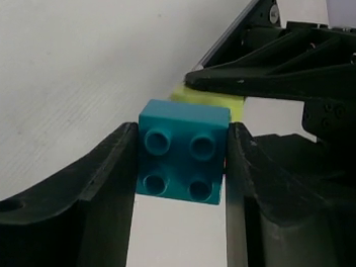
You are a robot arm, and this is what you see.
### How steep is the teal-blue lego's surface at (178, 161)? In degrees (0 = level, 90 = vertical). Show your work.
Normal (right, down, forward): [-0.11, 0.38, -0.92]
Up: [0.77, 0.25, -0.60]
Result: 56°.

